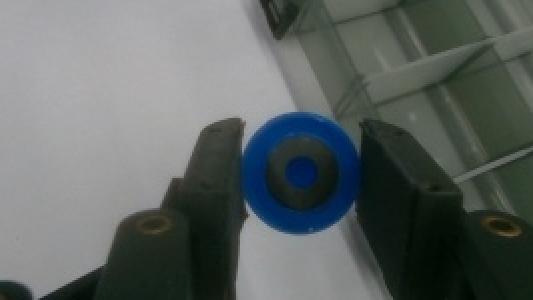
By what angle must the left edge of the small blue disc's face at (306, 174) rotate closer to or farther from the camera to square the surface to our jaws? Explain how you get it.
Normal (right, down, forward): x=0.01, y=0.11, z=-0.99
Line between the fingertips: x=1.00, y=0.00, z=0.02
Result: 0 degrees
